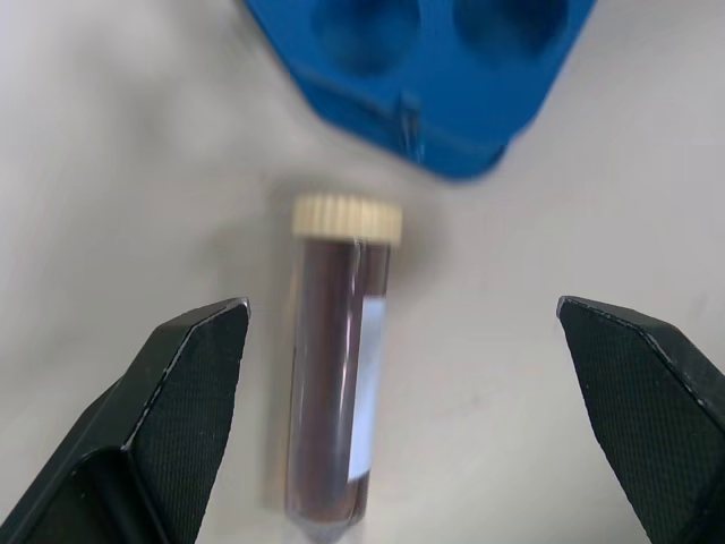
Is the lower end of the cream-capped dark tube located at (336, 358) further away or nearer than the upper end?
Further away.
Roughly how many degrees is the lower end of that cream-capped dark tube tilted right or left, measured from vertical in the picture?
4 degrees left.
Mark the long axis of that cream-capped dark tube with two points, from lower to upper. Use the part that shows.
(323, 543) and (349, 196)
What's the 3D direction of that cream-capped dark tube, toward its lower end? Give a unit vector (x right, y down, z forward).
(-0.08, 0.99, 0.08)
